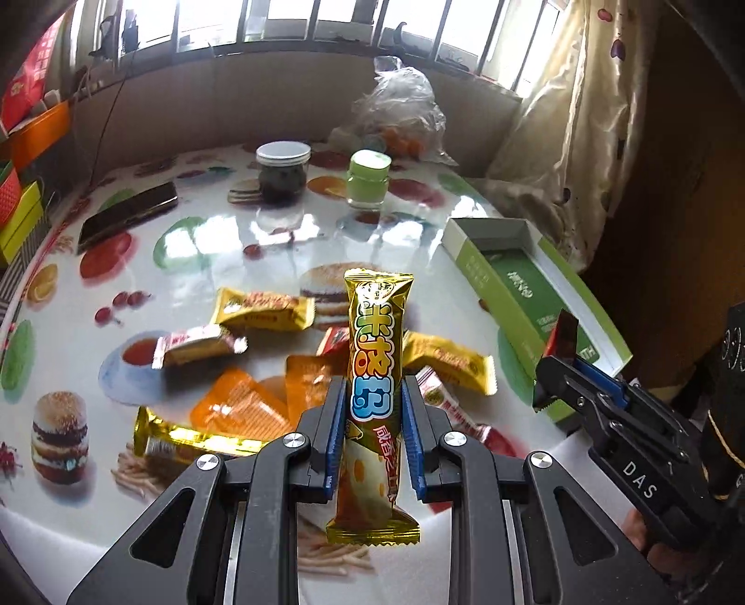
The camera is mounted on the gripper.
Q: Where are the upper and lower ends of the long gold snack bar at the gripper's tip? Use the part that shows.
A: x=379, y=269 and x=367, y=544
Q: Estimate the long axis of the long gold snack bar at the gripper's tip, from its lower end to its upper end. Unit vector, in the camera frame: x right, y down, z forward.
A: x=0.04, y=-0.85, z=0.53
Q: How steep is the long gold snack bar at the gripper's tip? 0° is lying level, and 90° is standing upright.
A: 9 degrees
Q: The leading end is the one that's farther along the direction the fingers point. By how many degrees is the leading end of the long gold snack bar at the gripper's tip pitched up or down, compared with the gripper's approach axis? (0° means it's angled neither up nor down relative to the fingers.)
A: up by 45 degrees
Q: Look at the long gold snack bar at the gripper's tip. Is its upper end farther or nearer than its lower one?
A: farther
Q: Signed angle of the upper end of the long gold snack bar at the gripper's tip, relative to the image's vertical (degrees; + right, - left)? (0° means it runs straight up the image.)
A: 2
